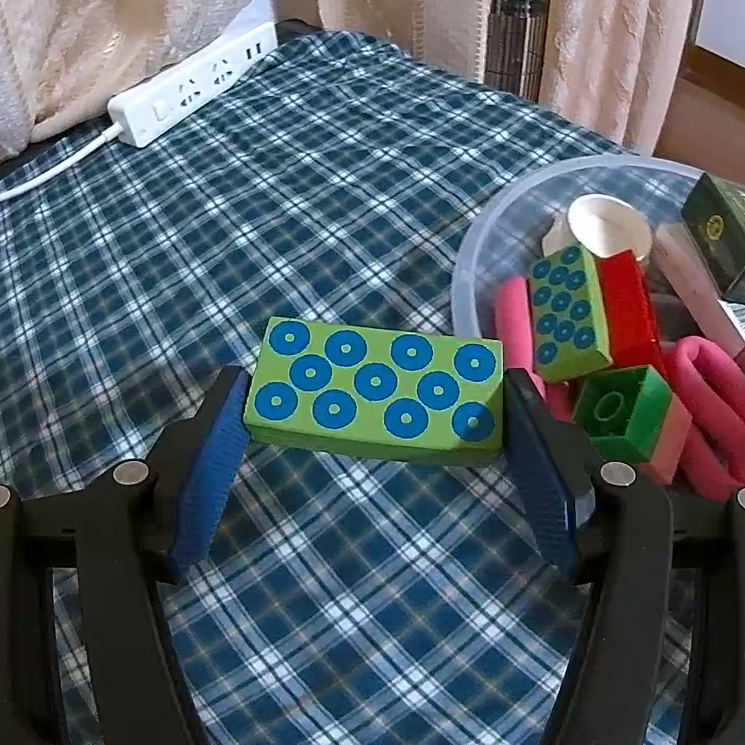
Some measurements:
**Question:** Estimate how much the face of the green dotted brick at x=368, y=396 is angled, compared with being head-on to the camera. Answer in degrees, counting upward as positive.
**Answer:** 21

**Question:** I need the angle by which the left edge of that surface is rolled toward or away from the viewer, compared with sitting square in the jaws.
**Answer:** 0 degrees

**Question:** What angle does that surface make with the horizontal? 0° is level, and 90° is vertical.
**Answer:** 7 degrees

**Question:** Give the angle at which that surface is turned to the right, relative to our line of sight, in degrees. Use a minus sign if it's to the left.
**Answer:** 0

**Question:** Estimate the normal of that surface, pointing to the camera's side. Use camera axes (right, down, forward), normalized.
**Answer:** x=0.01, y=-0.40, z=-0.91

